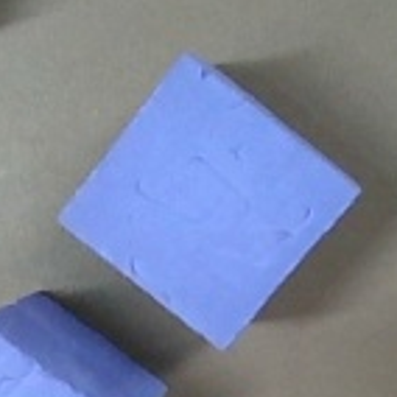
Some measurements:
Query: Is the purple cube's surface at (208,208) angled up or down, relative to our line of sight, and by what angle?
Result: 3° down.
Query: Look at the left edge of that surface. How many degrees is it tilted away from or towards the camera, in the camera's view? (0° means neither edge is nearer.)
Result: 7° away.
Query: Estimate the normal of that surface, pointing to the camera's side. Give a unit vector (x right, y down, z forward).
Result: (-0.12, 0.04, -0.99)
